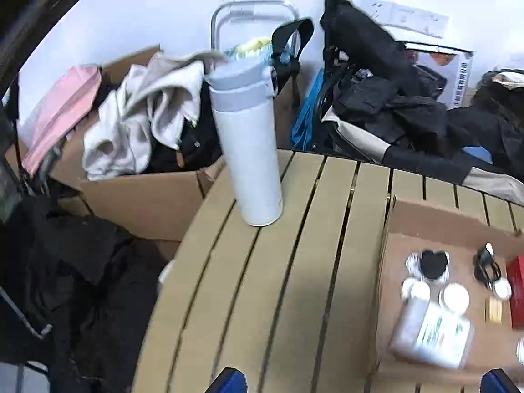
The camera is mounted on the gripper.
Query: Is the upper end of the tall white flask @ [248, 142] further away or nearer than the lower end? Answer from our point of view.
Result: Nearer.
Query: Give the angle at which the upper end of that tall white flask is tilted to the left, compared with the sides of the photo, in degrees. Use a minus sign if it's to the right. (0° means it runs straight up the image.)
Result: 10
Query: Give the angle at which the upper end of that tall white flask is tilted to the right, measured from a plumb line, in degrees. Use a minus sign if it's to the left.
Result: 0
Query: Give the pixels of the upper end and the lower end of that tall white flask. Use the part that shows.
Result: [237, 60] and [266, 225]
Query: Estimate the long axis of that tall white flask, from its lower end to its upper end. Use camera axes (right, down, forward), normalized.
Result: [-0.16, -0.70, -0.70]
